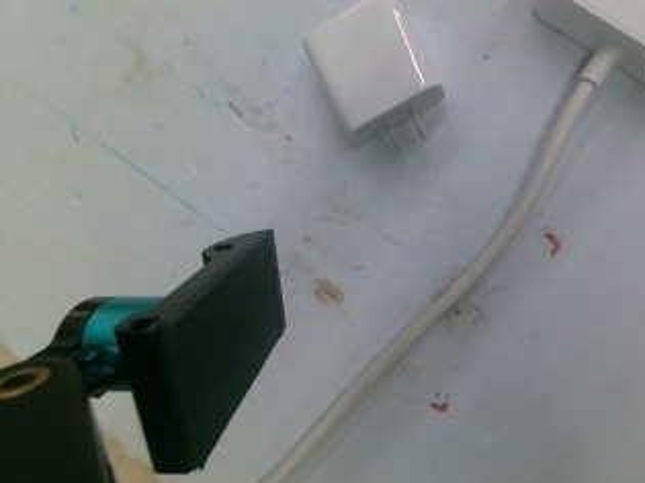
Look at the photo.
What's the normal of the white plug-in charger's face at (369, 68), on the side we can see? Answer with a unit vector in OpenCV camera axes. (-0.35, 0.02, -0.94)
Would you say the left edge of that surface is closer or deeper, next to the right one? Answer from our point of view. Deeper
